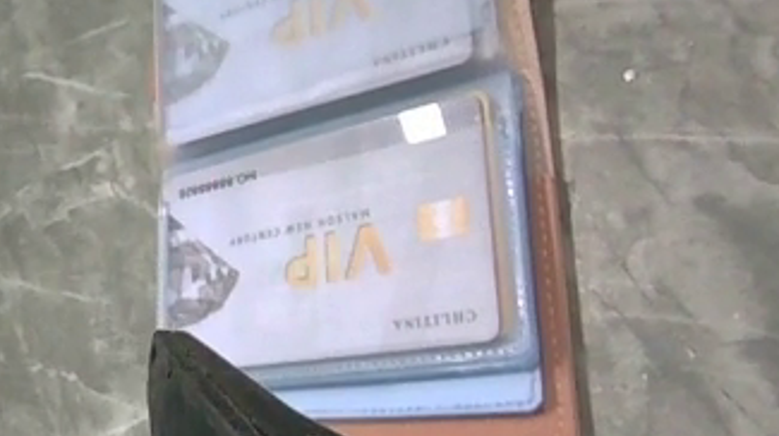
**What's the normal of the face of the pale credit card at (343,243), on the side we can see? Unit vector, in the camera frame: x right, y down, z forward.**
[-0.49, -0.22, -0.84]

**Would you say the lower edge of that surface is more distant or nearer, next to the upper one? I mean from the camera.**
nearer

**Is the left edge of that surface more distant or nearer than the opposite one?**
more distant

